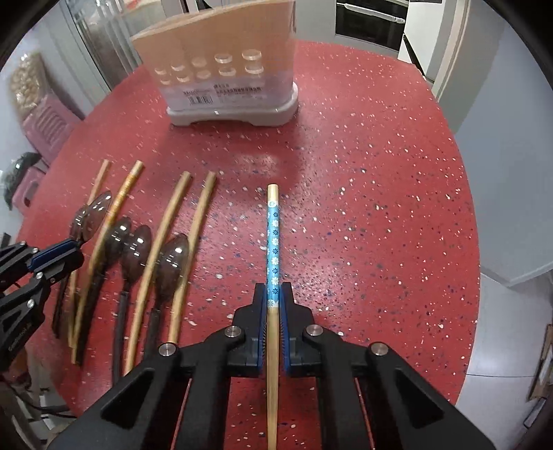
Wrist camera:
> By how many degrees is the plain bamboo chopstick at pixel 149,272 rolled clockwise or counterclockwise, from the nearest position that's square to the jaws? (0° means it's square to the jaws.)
14° clockwise
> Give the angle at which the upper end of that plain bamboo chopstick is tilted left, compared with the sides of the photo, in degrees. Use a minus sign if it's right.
-16
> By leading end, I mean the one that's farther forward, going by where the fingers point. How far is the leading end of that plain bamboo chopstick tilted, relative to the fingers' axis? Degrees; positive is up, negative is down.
54
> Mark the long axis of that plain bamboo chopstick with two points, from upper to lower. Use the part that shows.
188,172 and 128,376
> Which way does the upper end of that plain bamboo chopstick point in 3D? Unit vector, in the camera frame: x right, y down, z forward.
x=0.19, y=-0.89, z=0.41
